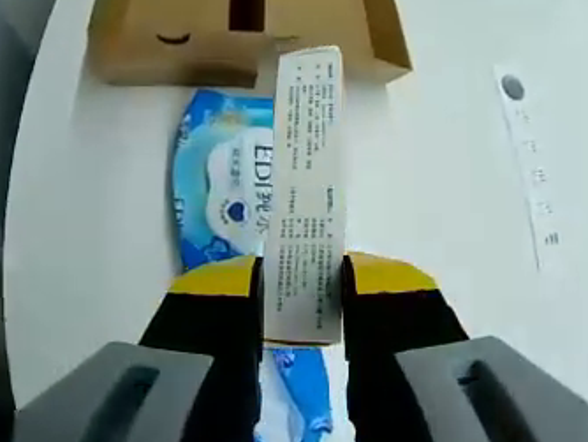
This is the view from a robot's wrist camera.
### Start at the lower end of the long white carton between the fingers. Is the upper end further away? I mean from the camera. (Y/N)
Y

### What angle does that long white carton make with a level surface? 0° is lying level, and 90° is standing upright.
1°

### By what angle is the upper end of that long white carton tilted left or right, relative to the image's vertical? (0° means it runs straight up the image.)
1° right

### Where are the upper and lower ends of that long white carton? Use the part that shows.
(307, 45) and (303, 346)

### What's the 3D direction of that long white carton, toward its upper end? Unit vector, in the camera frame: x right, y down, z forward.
[0.03, -0.98, 0.18]

